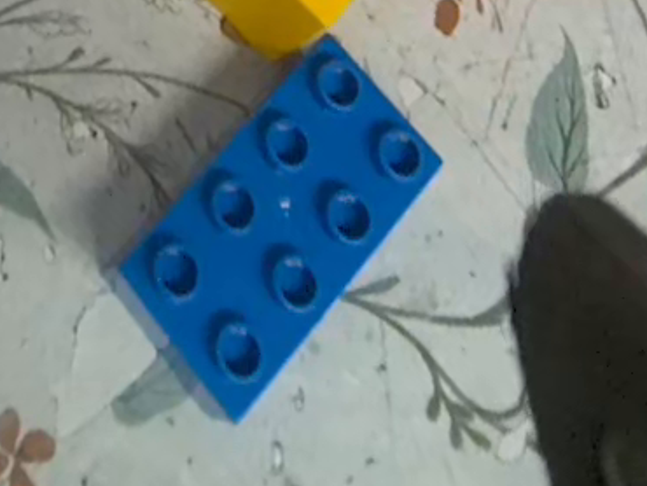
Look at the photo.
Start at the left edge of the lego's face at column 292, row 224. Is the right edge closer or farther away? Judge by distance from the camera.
Farther away.
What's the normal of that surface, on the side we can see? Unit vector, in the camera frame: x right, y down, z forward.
[0.29, -0.07, -0.96]
